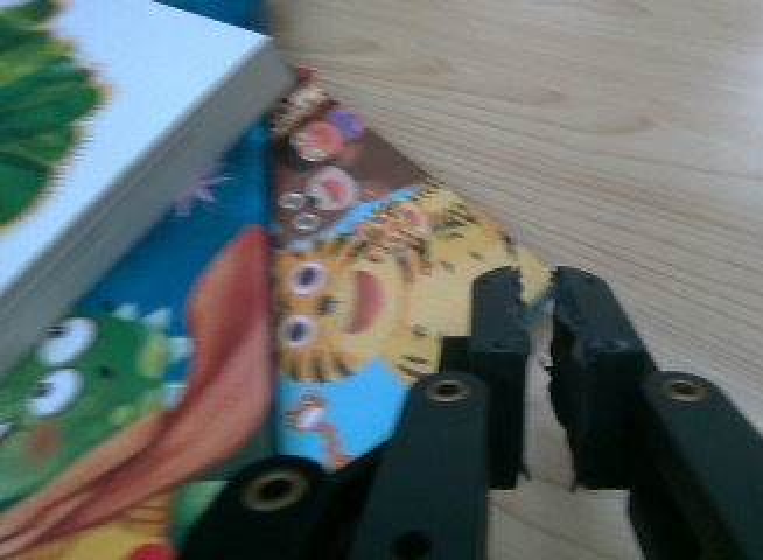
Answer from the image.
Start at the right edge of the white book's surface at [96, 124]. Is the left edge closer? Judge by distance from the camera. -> No.
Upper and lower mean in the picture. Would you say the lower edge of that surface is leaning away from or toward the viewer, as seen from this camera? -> Toward the viewer.
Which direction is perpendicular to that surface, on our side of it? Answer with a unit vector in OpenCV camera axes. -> [-0.30, -0.48, -0.82]
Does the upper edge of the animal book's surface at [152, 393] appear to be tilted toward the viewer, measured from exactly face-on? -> No.
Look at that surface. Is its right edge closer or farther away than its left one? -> Closer.
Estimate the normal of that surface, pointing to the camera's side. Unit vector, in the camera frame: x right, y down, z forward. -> [-0.30, -0.49, -0.82]
